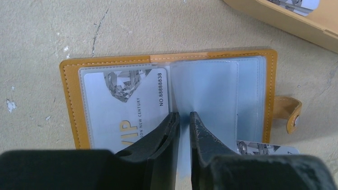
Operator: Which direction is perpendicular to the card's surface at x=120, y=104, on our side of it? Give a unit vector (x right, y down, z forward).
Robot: (0.08, 0.28, -0.96)
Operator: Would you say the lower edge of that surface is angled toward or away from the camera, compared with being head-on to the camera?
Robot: away
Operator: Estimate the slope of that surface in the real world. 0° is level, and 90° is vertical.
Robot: 1 deg
